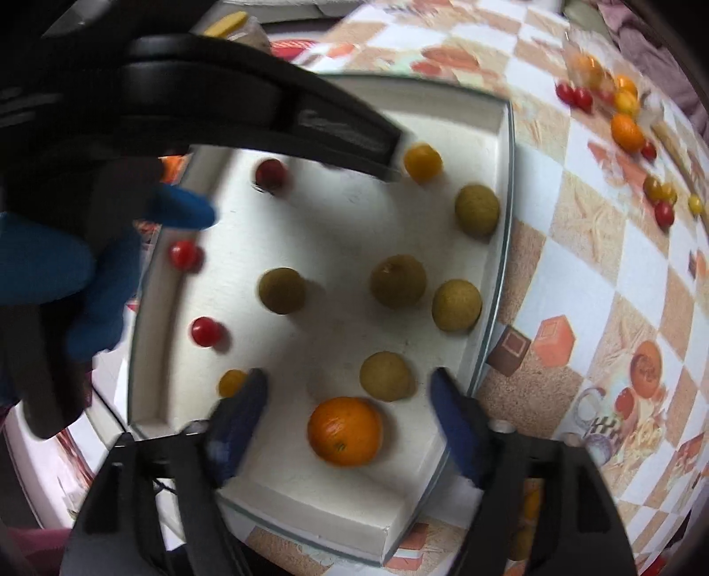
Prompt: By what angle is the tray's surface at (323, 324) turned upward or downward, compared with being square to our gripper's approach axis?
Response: 20 degrees up

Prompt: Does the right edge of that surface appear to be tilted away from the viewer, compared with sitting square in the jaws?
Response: No

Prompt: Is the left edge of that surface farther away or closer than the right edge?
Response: Farther away

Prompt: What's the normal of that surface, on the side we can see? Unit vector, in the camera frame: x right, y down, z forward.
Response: x=-0.19, y=-0.14, z=-0.97

